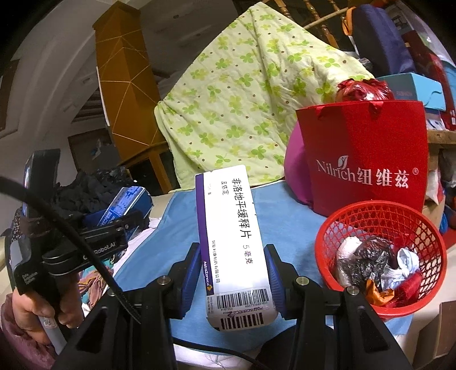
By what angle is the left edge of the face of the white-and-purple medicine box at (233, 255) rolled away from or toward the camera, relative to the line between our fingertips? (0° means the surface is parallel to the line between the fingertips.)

Away by 4°.

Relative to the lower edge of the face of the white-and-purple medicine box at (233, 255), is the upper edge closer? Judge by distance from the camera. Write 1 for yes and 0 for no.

0

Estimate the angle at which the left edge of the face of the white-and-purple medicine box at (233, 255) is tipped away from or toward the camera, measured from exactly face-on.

Away by 4°.

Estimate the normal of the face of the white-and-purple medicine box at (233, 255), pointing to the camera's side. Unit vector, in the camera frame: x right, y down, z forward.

(-0.09, -0.64, -0.76)

